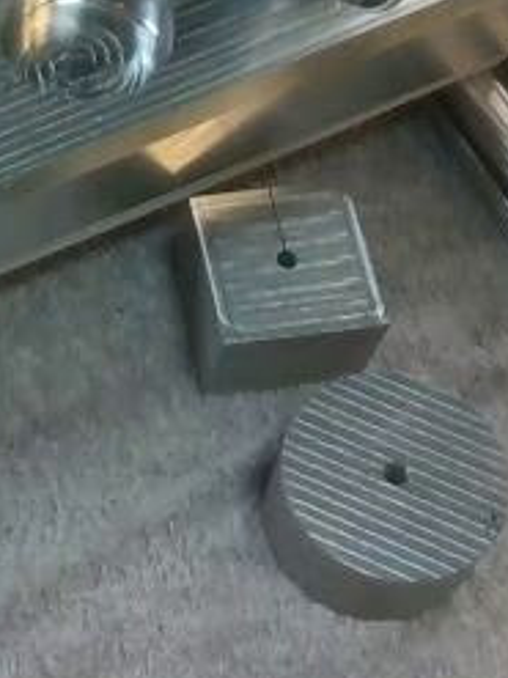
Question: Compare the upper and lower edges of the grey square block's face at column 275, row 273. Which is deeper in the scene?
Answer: upper

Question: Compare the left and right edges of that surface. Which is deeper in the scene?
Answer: right

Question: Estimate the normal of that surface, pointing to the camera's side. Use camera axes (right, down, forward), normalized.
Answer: [0.13, -0.44, -0.89]

